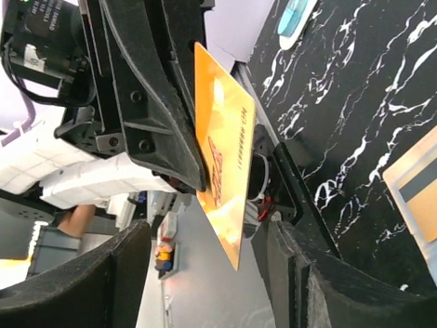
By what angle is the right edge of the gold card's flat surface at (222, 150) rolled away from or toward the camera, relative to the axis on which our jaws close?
toward by 68°
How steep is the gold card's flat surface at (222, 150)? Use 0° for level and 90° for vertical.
22°
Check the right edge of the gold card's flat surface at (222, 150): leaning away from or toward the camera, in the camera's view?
toward
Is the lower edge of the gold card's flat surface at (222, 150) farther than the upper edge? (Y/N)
Y
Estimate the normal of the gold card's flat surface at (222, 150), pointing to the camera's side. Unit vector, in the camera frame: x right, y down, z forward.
(-0.93, 0.18, -0.32)
